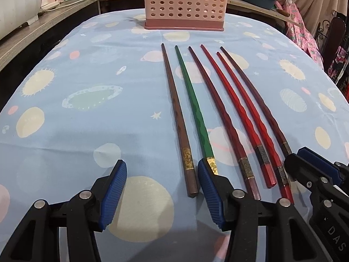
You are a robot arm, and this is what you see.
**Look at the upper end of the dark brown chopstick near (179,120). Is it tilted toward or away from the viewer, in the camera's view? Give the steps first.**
Ends: upper (162,43); lower (193,197)
Axis, lower to upper (right, down, forward): [-0.14, -0.80, 0.58]
Result: away from the viewer

